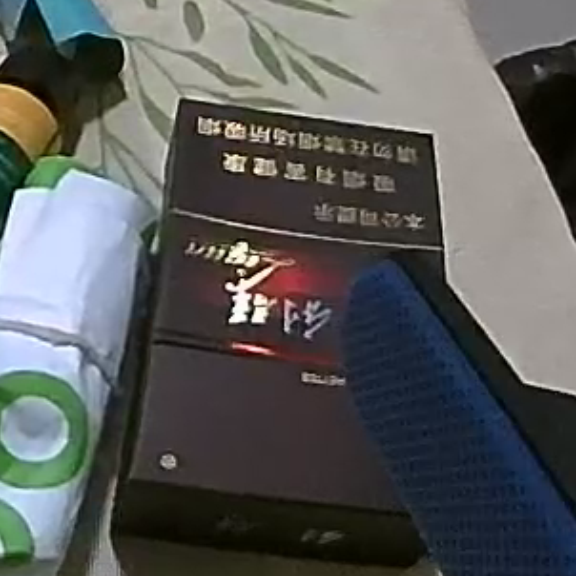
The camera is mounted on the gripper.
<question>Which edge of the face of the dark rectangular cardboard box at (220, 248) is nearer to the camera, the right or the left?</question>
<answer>the left edge</answer>
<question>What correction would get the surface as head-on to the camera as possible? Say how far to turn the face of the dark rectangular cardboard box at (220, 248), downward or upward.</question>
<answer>turn it 41 degrees downward</answer>
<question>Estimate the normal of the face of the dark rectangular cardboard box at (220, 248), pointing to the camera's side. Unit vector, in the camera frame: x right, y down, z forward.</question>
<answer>(0.23, -0.61, -0.75)</answer>
